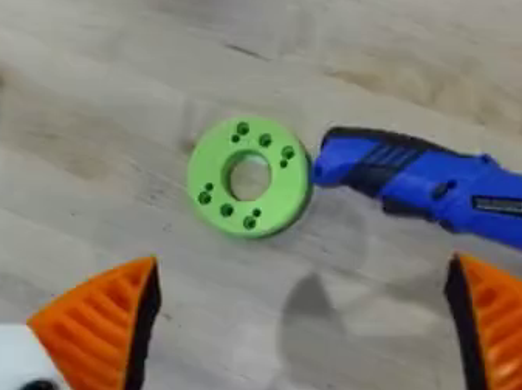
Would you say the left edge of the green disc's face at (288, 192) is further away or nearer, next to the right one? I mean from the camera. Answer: Further away.
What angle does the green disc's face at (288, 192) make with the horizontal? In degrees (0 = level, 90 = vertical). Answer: 0°.
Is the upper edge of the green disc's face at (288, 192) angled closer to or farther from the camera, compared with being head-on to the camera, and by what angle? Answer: 9° farther from the camera.
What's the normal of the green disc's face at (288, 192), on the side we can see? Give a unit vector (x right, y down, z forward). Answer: (-0.21, -0.16, -0.97)
